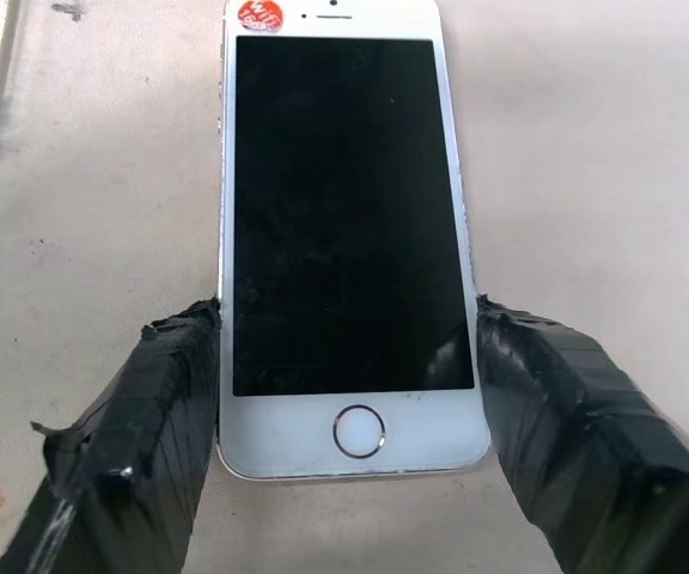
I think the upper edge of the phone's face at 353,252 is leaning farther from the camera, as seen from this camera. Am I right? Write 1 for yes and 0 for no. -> 1
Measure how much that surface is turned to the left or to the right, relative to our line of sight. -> Right by 10°
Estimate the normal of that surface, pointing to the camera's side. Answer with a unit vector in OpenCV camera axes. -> x=0.14, y=-0.25, z=-0.96
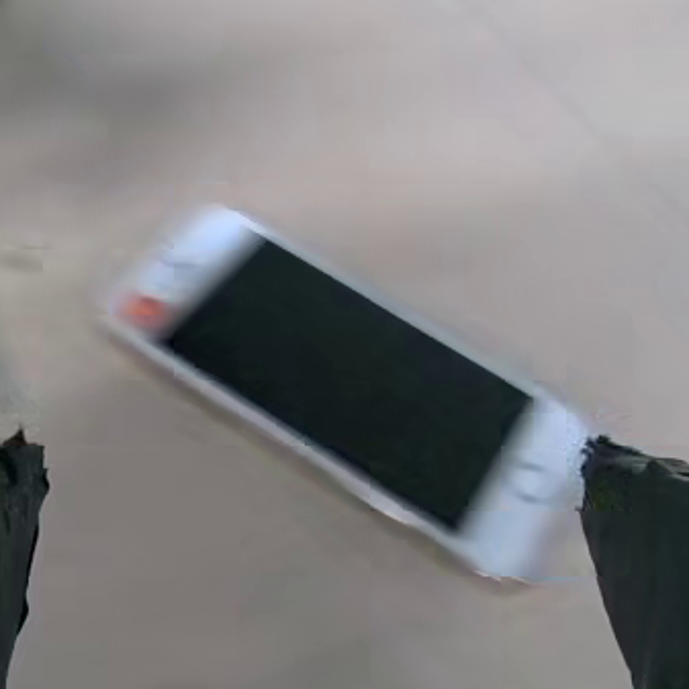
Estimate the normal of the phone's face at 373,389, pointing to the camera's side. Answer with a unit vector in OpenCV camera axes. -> x=0.16, y=-0.60, z=-0.78
